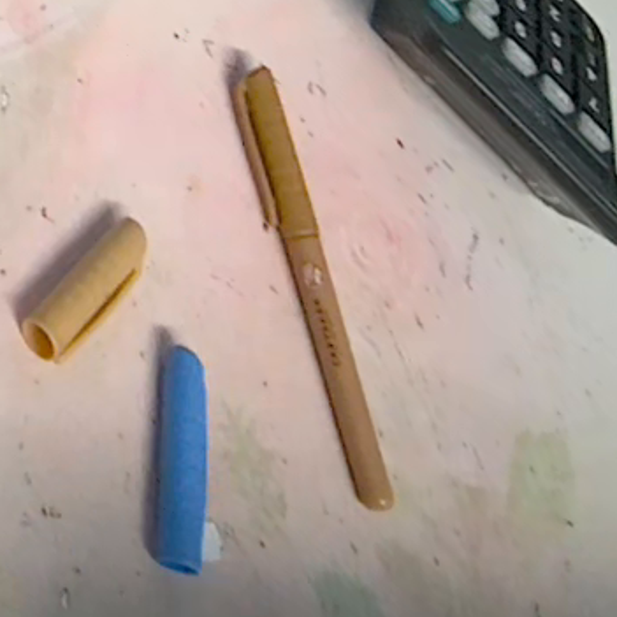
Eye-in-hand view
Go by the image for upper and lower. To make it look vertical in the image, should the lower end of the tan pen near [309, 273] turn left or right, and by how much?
turn it 17° left
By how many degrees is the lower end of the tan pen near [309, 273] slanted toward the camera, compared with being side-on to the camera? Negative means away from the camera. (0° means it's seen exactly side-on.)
0
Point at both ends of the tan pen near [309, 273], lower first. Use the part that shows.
[380, 509] and [247, 69]
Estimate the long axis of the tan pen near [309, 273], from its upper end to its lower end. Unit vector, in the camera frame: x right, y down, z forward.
x=0.23, y=0.97, z=0.02
